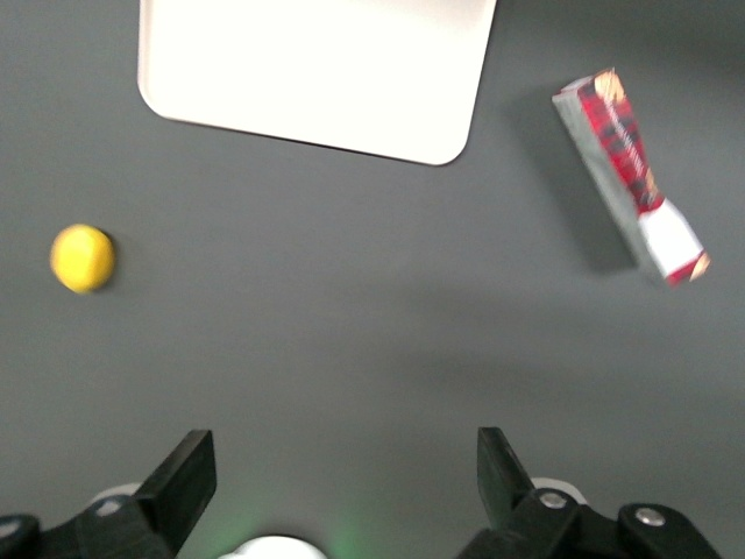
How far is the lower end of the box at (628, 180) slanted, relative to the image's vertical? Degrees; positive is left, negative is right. -27
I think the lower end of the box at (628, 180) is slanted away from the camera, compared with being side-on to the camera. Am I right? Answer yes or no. yes
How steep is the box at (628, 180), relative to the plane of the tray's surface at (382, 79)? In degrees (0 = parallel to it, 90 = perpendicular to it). 4°
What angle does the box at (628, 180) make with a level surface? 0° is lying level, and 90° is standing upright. 3°
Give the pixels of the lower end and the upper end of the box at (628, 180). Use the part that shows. (679, 283) and (577, 79)
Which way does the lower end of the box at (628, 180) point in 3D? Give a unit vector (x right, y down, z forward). [0.56, 0.80, 0.22]
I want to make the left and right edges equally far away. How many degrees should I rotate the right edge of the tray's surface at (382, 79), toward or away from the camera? turn it 3° away from the camera
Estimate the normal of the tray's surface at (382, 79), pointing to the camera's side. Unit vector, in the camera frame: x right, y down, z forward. [-0.07, 0.22, -0.97]
